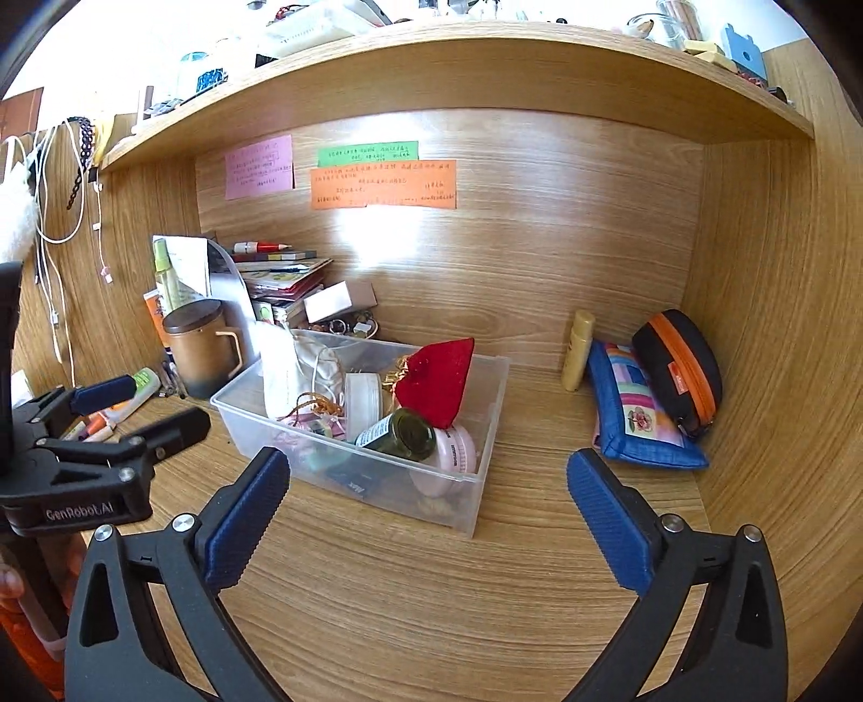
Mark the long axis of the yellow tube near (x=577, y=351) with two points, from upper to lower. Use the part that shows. (x=585, y=310) and (x=568, y=392)
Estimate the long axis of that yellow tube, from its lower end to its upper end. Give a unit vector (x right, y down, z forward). (-0.01, -0.89, -0.46)
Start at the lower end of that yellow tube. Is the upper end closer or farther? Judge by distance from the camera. closer
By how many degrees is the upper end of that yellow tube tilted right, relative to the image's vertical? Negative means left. 12
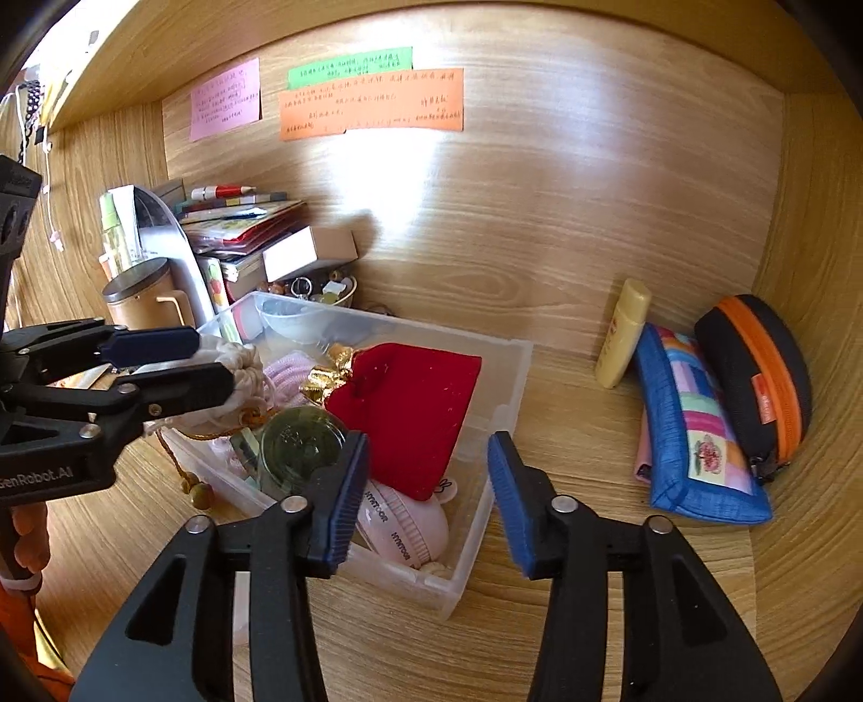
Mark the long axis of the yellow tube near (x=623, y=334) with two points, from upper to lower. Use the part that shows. (x=638, y=280) and (x=604, y=387)
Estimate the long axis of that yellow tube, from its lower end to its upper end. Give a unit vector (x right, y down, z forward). (0.00, -0.82, -0.57)
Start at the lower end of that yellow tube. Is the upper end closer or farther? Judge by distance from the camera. closer
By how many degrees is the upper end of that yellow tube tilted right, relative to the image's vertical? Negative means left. 18
